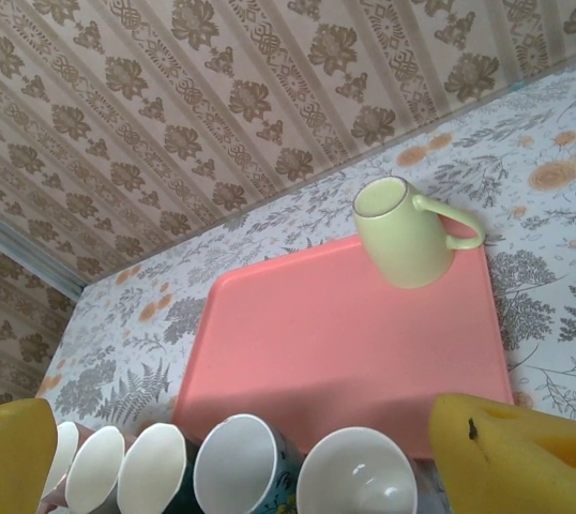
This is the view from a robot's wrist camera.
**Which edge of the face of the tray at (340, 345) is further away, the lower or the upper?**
Upper.

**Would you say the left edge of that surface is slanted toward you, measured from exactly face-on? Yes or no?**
No.

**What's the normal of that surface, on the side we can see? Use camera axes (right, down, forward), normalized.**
[-0.51, -0.59, -0.62]

